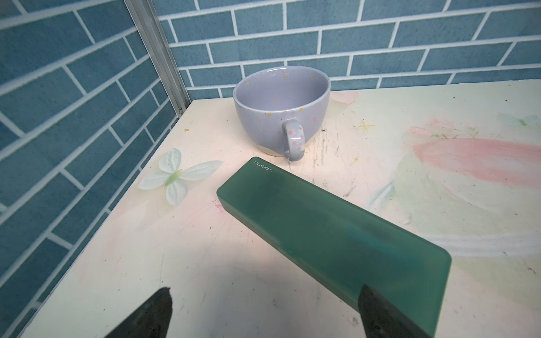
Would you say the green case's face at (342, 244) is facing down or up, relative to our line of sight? up
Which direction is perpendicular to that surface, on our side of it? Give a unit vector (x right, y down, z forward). [-0.10, -0.68, -0.72]
